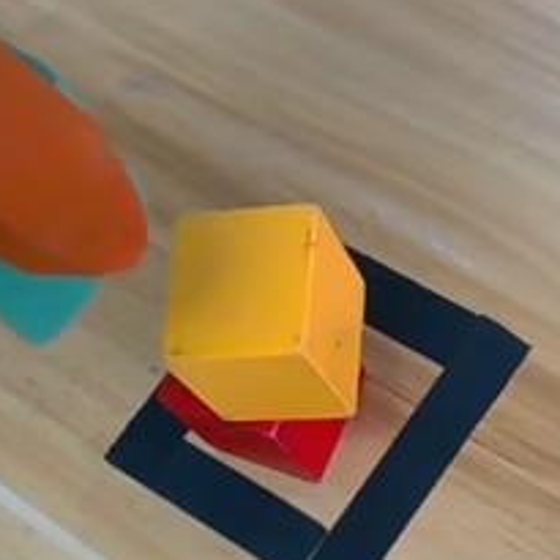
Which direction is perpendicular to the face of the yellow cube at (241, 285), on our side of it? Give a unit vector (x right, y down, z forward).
(-0.41, -0.46, -0.79)
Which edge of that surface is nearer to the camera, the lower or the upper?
Lower
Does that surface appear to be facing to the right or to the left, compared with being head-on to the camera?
Left
